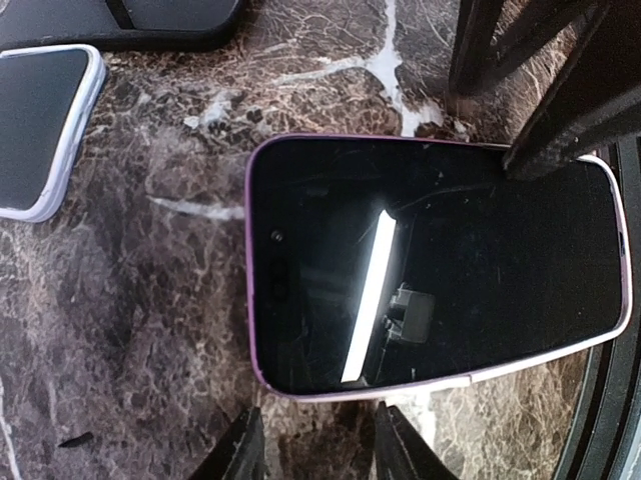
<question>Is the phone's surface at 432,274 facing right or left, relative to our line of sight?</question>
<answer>Right</answer>
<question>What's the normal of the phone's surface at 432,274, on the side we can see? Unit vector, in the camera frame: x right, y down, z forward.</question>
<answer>(0.11, -0.14, -0.98)</answer>
